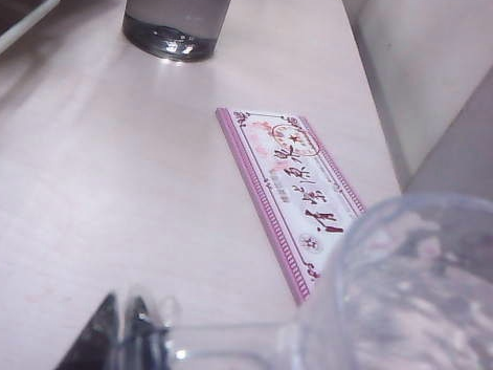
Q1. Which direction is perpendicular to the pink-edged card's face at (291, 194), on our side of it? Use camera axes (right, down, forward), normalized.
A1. (0.33, -0.71, -0.62)

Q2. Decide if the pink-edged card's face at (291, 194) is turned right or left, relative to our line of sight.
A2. right

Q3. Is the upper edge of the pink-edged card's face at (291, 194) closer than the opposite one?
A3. nope

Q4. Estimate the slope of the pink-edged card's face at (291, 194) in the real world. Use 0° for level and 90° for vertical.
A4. 1 degree

